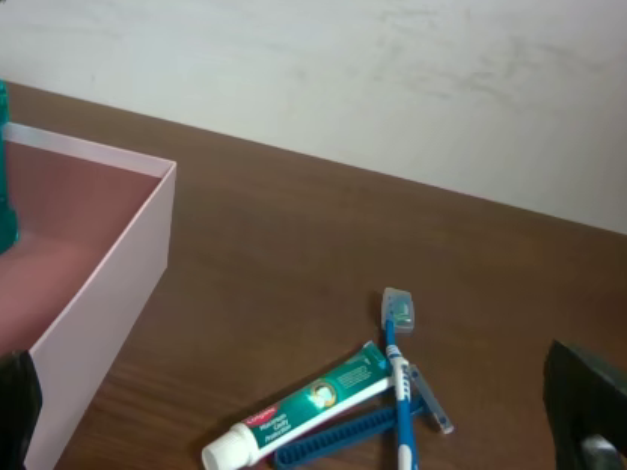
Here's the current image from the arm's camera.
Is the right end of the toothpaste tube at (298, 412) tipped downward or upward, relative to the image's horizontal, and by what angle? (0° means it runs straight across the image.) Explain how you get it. Ends: right (389, 364); left (202, 462)
Result: 28° upward
